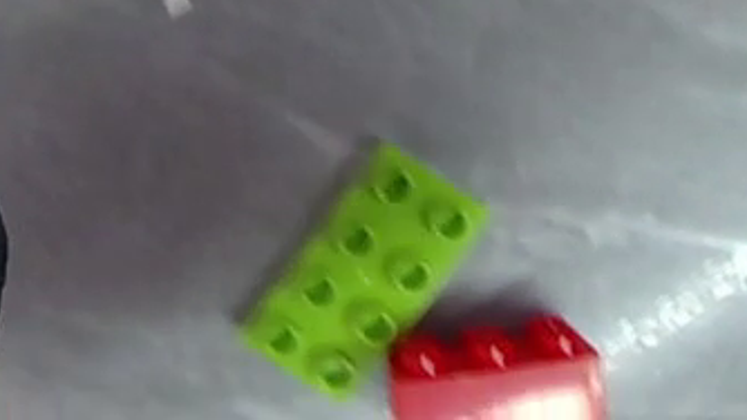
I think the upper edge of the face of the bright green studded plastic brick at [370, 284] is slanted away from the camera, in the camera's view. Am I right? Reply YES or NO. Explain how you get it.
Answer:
Normal (right, down, forward): x=0.03, y=0.13, z=-0.99
Result: NO
